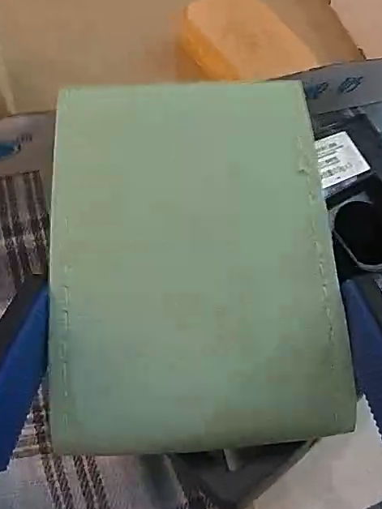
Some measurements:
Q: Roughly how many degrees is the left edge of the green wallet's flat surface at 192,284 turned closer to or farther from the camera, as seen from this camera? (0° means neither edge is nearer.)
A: Closer by 2 degrees.
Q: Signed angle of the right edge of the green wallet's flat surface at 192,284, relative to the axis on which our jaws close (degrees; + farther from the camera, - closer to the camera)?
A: 2
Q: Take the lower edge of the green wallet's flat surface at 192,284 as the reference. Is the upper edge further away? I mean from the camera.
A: Yep.
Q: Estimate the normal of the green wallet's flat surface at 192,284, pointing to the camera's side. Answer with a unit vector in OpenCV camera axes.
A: (0.04, -0.32, -0.95)
